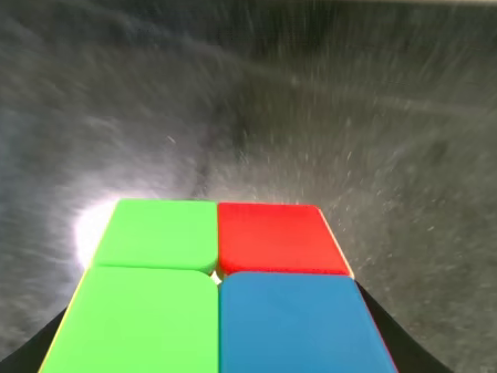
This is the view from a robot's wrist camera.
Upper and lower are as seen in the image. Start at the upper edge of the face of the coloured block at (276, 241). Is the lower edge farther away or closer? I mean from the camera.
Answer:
Closer.
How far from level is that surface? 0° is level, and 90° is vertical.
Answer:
67°.
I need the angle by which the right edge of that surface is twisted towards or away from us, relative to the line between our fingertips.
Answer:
Towards by 1°.
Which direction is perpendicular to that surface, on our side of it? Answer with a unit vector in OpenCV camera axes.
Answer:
(0.07, -0.85, -0.53)
